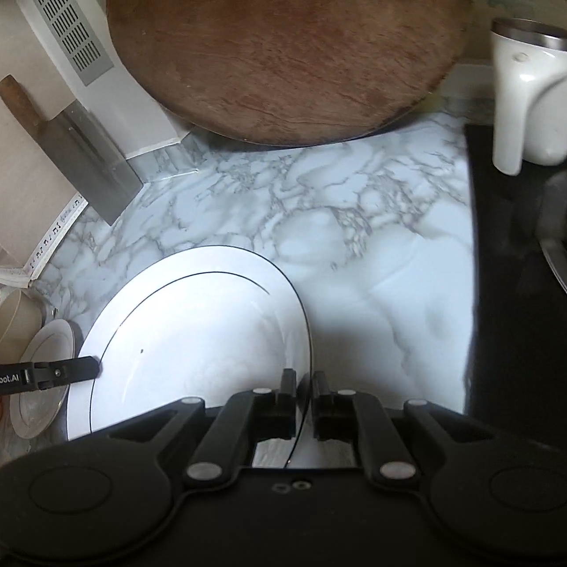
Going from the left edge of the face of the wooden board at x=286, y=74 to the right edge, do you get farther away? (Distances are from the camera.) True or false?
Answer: false
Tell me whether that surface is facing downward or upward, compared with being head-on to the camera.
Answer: down
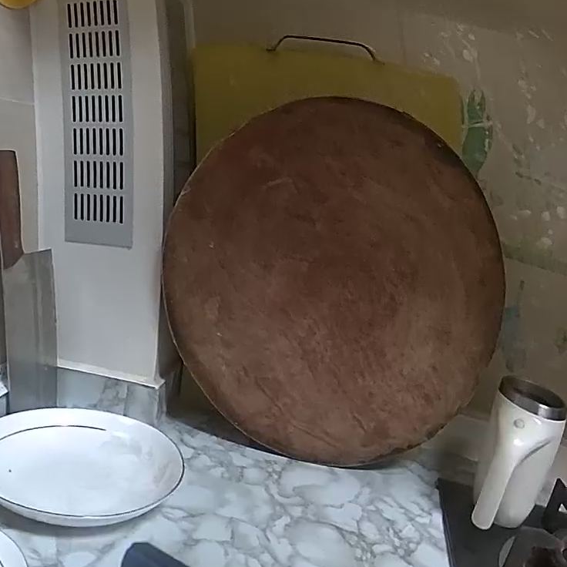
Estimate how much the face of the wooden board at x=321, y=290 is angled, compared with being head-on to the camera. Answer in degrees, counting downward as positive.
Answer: 13
